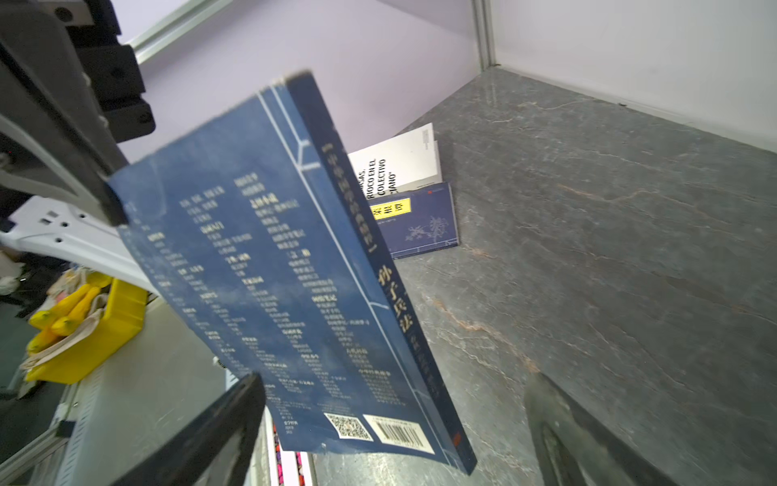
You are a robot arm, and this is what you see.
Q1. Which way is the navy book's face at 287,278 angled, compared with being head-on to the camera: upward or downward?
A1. downward

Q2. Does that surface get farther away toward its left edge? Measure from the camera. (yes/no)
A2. yes

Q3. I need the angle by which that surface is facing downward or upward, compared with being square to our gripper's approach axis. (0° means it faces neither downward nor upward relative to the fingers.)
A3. downward by 5 degrees

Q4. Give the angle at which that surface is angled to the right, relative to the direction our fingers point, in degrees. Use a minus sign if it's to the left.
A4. -18

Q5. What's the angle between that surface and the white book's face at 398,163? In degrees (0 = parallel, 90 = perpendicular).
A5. 64 degrees

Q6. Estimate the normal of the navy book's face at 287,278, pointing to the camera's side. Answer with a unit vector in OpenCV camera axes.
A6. (-0.31, 0.53, -0.79)

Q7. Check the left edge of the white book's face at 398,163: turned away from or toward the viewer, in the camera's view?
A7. away from the viewer

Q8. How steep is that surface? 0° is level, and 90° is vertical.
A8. 2 degrees

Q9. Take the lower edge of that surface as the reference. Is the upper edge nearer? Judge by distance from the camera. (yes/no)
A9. no

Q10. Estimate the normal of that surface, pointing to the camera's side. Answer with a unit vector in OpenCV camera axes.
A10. (-0.40, -0.53, -0.75)

